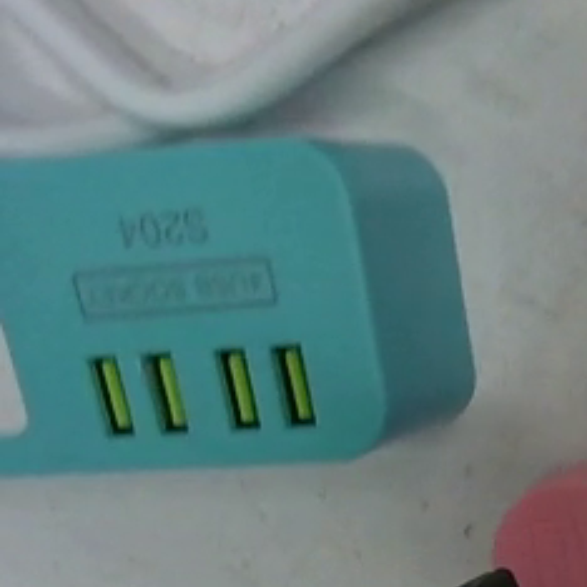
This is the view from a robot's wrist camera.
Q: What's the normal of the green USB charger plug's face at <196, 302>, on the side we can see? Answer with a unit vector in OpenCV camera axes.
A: x=-0.54, y=0.12, z=-0.84
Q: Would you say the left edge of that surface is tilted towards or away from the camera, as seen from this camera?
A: away
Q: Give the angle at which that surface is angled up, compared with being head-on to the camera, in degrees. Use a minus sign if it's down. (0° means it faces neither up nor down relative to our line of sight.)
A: -9
